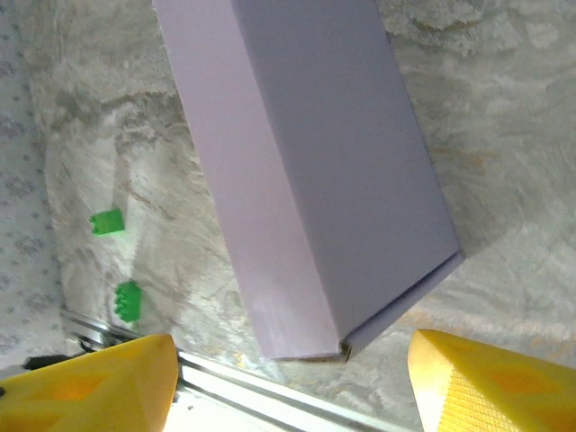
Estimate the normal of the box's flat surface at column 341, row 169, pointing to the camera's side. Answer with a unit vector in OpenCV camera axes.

x=0.70, y=-0.26, z=-0.66

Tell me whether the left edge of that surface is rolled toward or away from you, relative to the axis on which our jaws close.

toward

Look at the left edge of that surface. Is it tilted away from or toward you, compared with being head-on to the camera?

toward

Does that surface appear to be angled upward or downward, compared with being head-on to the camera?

up

